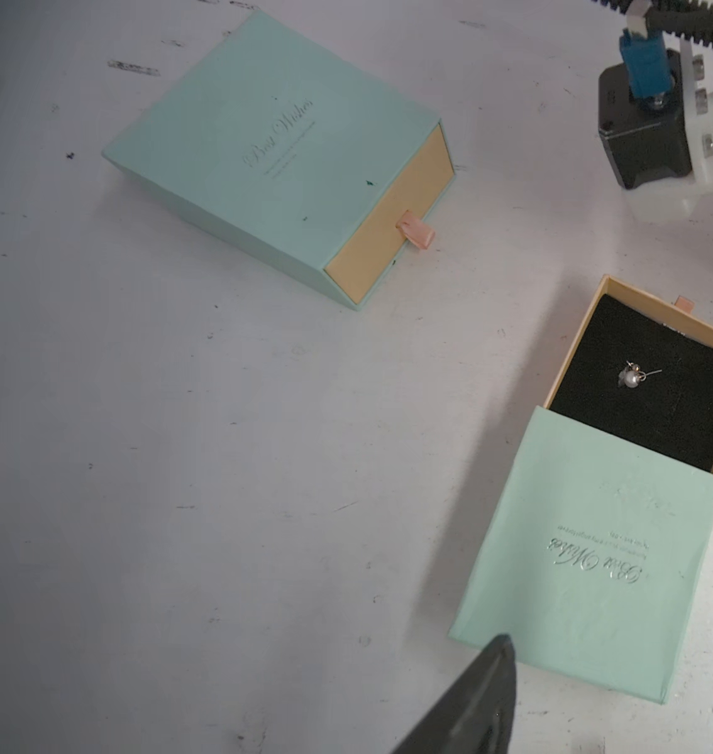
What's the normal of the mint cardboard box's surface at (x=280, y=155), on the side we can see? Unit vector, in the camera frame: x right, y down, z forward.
x=-0.35, y=-0.25, z=-0.90
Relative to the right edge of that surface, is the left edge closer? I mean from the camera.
no
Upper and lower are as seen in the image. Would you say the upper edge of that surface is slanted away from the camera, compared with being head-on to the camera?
yes
